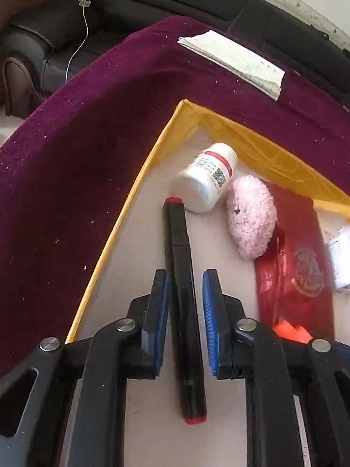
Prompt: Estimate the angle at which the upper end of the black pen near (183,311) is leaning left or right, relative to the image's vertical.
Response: 6° left

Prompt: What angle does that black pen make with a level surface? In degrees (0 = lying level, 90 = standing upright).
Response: 4°

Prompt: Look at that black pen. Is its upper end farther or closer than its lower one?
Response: farther

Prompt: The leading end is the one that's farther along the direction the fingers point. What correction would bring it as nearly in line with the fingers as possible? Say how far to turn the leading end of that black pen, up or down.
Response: turn it 43° down

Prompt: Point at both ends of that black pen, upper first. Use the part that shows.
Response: (172,196) and (195,423)

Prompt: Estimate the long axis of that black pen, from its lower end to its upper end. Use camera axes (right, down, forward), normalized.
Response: (-0.08, -0.88, 0.47)

